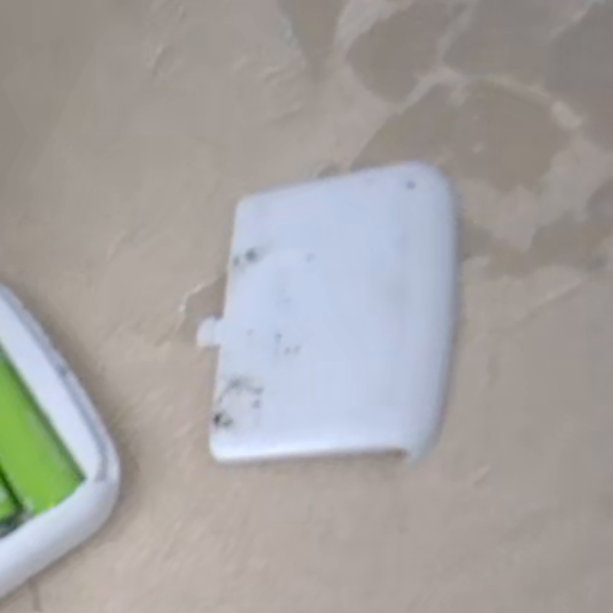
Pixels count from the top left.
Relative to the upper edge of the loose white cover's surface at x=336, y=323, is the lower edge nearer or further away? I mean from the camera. nearer
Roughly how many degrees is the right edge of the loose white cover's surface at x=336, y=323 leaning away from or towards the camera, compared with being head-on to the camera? away from the camera by 3°
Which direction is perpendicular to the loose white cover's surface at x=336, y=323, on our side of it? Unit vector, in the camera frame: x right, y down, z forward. [0.02, -0.58, -0.82]
